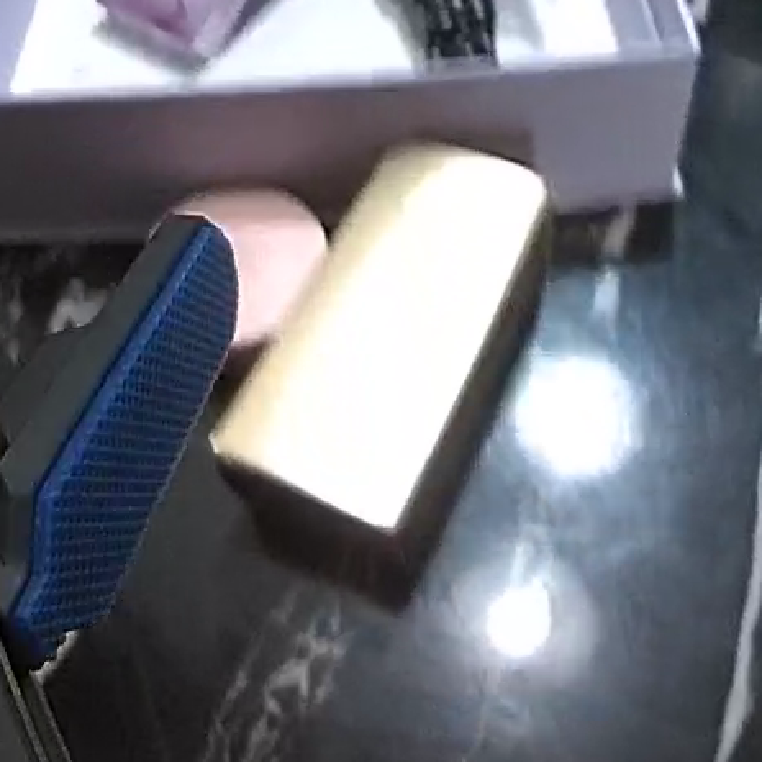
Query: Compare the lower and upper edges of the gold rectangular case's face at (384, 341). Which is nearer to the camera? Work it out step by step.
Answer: Normal (right, down, forward): [-0.08, -0.45, -0.89]
Result: The lower edge.
